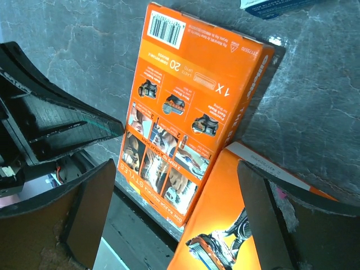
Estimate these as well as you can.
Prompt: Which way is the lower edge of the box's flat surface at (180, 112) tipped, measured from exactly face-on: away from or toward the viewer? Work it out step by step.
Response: Normal (right, down, forward): (-0.60, 0.25, -0.76)
Result: Away.

